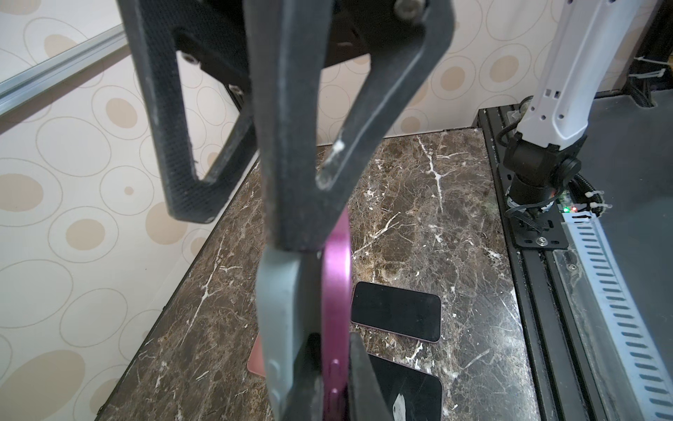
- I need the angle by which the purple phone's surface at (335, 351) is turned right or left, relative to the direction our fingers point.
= Right by 3°
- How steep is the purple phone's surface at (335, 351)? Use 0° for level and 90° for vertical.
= 61°
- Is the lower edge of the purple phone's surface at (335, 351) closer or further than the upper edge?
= Further
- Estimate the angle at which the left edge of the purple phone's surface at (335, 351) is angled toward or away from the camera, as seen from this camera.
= Toward by 5°
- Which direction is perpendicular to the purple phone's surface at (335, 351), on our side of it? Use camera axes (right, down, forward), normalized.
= (0.07, 0.29, -0.96)
